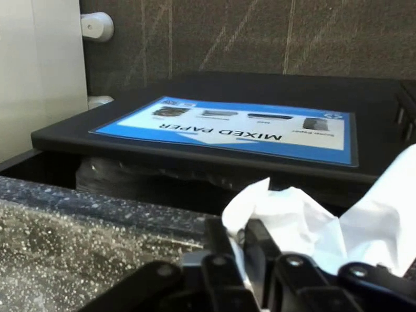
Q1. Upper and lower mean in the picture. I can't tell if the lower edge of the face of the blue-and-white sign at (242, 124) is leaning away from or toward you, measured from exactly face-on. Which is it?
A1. toward

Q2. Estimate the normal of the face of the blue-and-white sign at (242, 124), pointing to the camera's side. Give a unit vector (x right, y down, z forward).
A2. [0.04, -0.94, -0.34]

